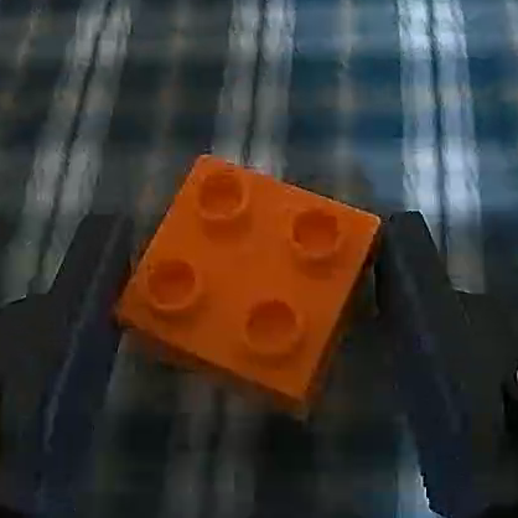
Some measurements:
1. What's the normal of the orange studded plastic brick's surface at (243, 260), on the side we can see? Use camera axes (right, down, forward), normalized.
x=-0.07, y=-0.38, z=-0.92
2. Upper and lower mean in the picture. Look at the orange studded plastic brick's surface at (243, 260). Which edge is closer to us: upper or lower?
Lower.
